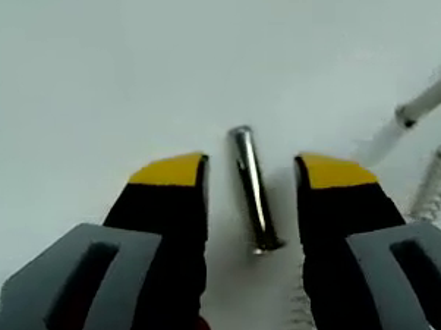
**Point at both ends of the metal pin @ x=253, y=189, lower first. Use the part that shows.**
x=269, y=251 and x=238, y=126

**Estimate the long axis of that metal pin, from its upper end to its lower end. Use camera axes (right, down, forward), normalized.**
[0.17, 0.94, -0.28]

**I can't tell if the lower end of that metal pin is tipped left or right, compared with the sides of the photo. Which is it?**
Right.

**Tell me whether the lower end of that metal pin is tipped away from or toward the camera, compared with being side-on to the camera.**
Toward.

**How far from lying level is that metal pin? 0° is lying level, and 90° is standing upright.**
6°.

